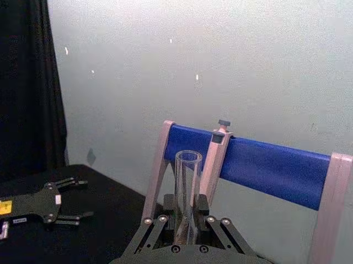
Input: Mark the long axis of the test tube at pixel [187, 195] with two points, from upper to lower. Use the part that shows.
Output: [190, 150] and [183, 244]
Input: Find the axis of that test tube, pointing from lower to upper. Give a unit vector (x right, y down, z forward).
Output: [0.05, -0.97, -0.22]
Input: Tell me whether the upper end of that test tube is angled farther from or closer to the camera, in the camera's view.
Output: Closer
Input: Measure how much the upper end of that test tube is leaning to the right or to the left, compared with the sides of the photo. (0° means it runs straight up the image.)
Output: 4° right
